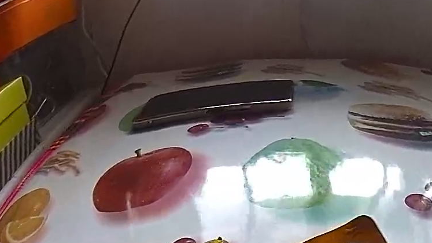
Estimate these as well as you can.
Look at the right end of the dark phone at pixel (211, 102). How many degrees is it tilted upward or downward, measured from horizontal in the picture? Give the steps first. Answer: Ends: right (294, 94); left (129, 118)
Result: 8° up
